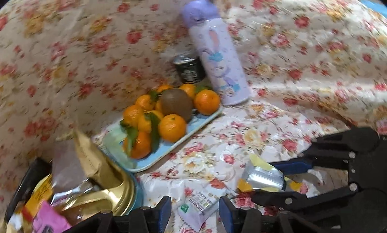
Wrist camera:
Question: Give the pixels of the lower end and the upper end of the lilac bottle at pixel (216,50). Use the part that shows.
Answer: (237,103) and (192,0)

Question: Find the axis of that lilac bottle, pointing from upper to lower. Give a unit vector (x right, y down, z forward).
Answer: (0.40, 0.86, 0.31)

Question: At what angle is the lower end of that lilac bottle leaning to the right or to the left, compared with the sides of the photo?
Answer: 23 degrees to the right

